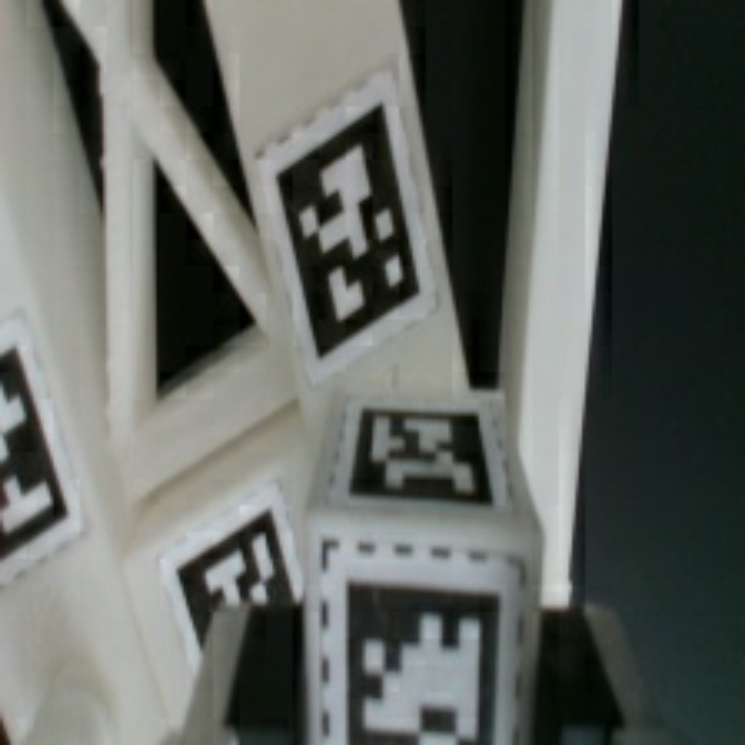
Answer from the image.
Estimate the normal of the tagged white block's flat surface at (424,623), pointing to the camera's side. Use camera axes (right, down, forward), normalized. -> (-0.05, 0.25, -0.97)
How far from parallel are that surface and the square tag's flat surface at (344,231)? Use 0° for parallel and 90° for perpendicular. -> 3°.
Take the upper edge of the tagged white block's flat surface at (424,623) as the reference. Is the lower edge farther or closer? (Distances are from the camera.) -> Farther.
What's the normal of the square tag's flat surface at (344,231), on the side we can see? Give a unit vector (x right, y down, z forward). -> (-0.02, 0.29, -0.96)
